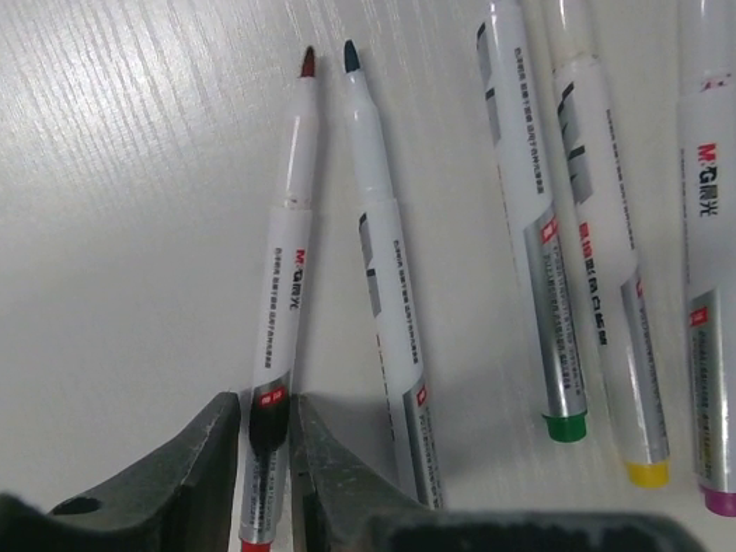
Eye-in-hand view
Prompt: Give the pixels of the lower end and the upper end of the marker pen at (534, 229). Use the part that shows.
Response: (571, 442) and (493, 1)

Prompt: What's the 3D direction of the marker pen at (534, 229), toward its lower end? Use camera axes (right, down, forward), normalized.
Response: [0.24, 0.96, 0.12]

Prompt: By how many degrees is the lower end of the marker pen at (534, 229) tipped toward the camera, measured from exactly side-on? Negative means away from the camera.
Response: -7

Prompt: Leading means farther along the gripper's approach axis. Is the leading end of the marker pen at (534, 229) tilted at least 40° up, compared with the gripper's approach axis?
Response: yep

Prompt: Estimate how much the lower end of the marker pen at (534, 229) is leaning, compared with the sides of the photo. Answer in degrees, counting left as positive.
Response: -10

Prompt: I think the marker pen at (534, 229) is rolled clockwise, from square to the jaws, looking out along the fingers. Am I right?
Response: nope

